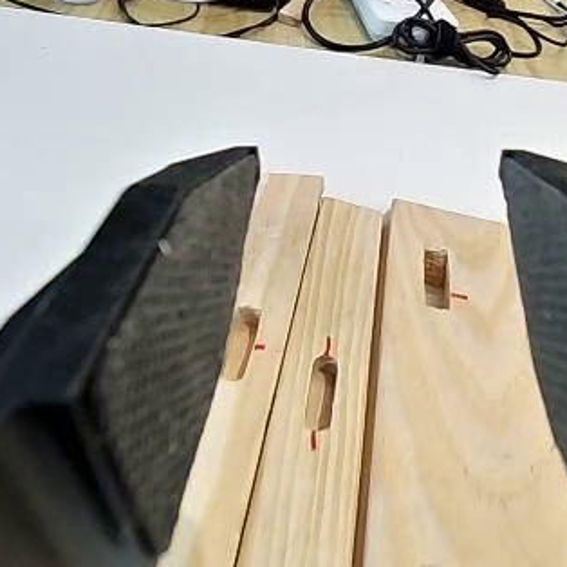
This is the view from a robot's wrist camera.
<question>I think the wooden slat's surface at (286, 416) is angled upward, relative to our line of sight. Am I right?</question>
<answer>yes</answer>
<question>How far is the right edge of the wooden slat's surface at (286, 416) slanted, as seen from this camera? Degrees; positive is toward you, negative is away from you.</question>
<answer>-3</answer>
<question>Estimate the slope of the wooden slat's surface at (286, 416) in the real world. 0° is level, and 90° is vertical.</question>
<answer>3 degrees</answer>
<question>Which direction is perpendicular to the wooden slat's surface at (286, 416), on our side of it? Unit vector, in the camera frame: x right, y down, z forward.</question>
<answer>[0.05, -0.61, -0.79]</answer>
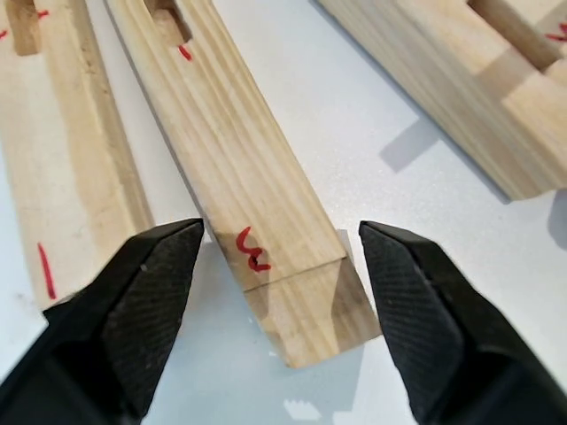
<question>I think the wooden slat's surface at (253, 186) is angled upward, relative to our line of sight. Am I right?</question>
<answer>yes</answer>
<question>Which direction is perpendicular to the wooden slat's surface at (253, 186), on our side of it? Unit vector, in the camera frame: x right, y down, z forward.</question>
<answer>[0.04, -0.19, -0.98]</answer>
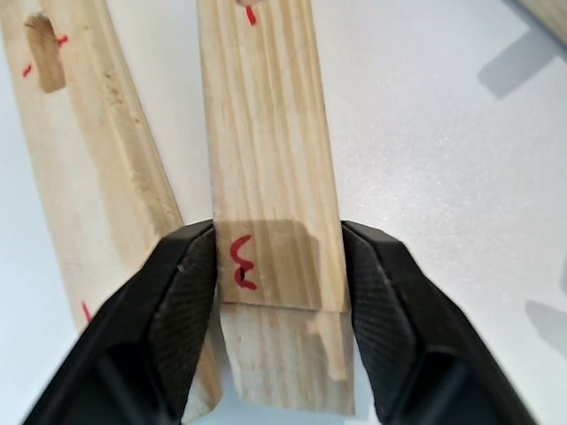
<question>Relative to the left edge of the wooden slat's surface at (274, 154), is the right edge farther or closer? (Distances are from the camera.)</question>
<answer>closer</answer>
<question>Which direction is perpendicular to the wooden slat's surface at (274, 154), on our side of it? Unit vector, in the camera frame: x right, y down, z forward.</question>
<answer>[-0.15, -0.11, -0.98]</answer>
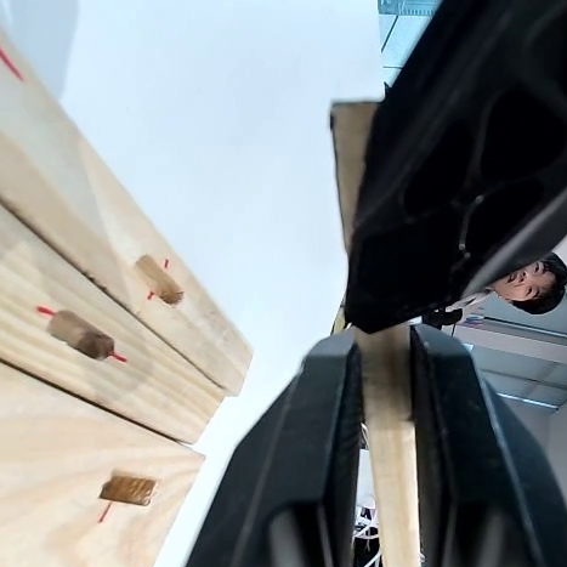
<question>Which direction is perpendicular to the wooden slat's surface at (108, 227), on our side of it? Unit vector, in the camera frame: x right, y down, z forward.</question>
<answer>[0.90, 0.12, -0.42]</answer>
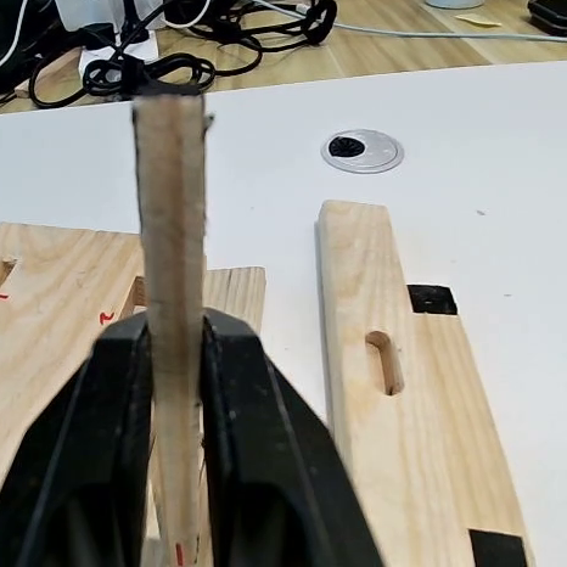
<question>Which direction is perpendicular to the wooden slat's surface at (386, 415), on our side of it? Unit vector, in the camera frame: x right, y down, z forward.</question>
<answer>[0.15, -0.63, -0.76]</answer>
